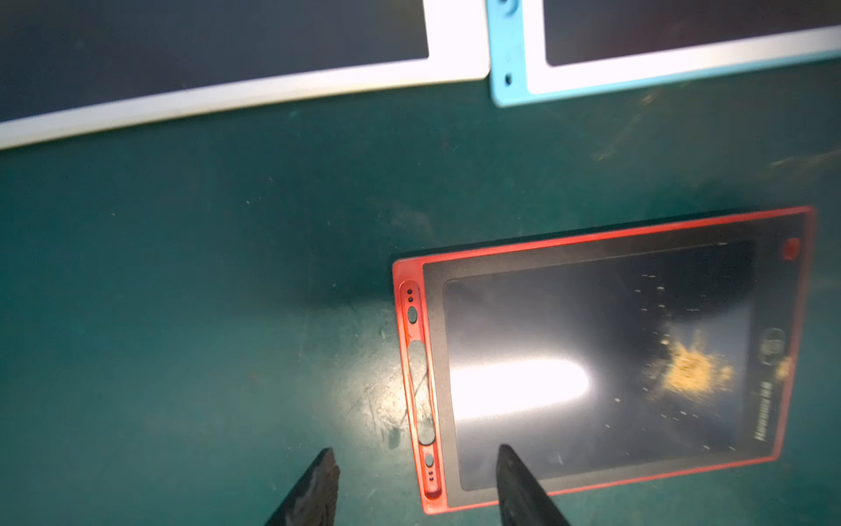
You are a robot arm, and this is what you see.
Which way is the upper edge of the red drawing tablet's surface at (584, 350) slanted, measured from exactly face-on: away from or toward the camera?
Toward

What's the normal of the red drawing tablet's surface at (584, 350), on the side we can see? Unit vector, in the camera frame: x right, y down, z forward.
x=0.06, y=0.15, z=-0.99

